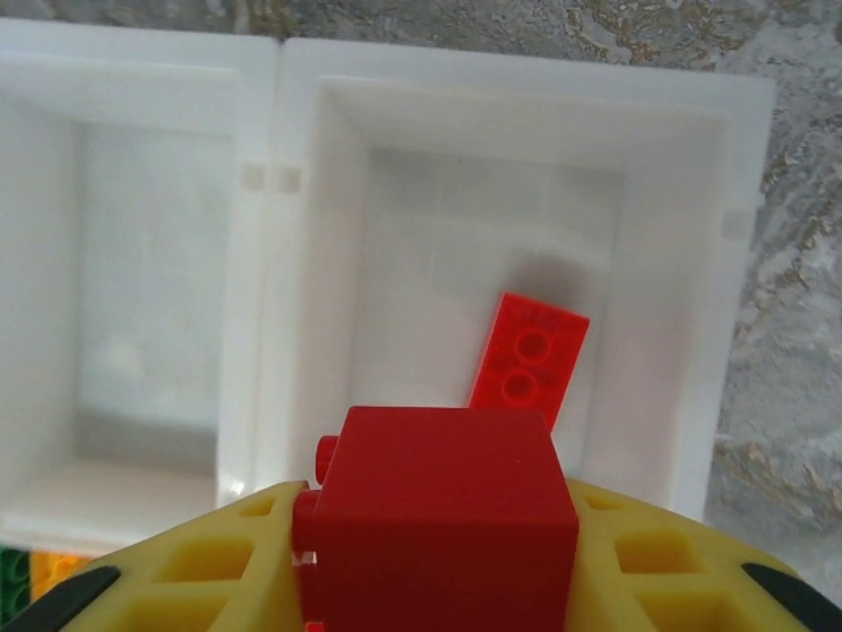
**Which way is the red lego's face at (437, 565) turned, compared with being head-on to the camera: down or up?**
down

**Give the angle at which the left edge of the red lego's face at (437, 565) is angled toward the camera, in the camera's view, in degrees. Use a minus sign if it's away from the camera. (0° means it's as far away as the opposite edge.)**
-1

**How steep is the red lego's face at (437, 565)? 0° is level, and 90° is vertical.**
8 deg

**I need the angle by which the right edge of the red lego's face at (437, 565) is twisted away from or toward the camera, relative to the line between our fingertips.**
toward by 2 deg

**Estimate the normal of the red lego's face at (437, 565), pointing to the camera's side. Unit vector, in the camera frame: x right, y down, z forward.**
x=-0.05, y=0.24, z=-0.97

